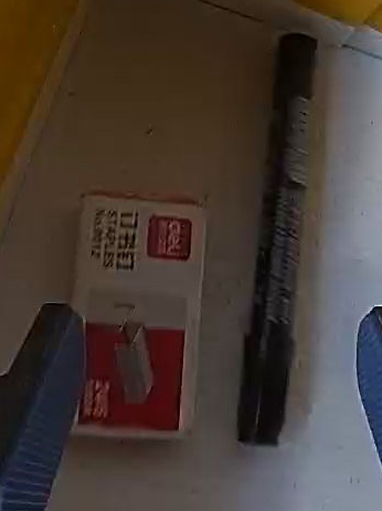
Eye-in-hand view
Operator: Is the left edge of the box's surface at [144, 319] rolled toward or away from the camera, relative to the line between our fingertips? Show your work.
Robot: Normal (right, down, forward): [0.15, -0.18, -0.97]
Line between the fingertips: [1.00, 0.01, -0.03]
Result: toward
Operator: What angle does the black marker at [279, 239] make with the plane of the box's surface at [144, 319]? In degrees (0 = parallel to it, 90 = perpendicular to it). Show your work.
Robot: Ends: upper [297, 34]; lower [258, 444]
Axis, lower to upper (right, down, forward): [0.12, -0.98, 0.14]
Other normal: [0.15, -0.18, -0.97]
Result: 3°
